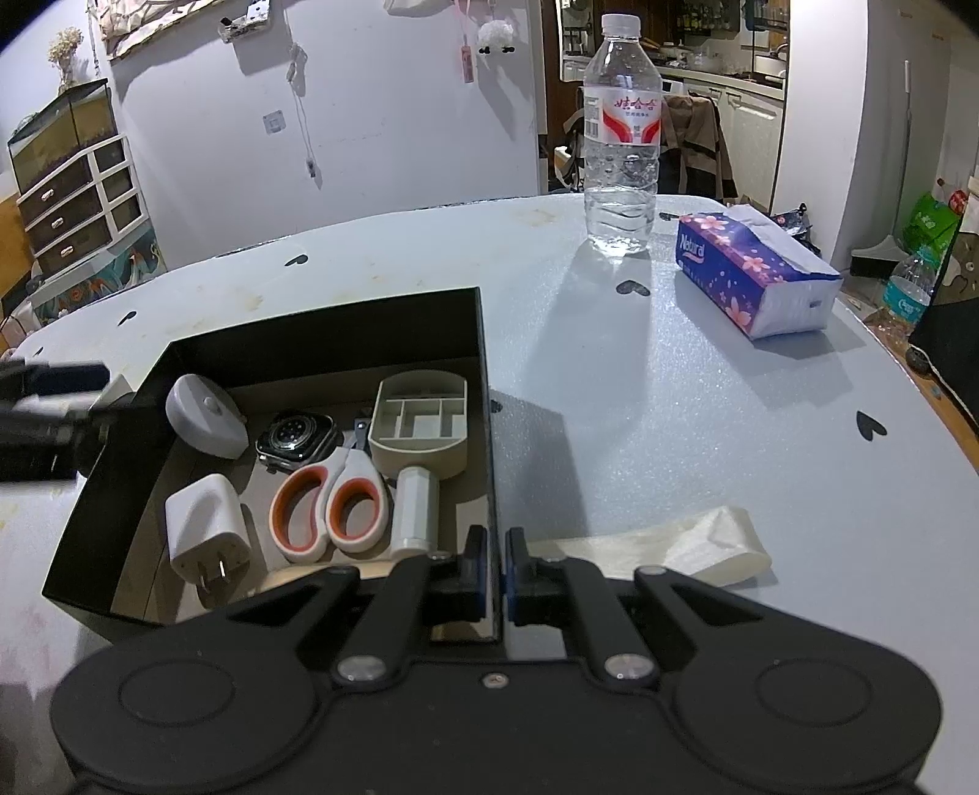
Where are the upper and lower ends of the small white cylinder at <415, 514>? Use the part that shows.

<419, 466> and <411, 562>

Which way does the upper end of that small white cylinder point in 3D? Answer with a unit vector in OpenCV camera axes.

x=-0.02, y=-0.65, z=0.76

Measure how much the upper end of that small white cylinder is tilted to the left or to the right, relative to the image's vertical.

5 degrees right

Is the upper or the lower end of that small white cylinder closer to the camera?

lower

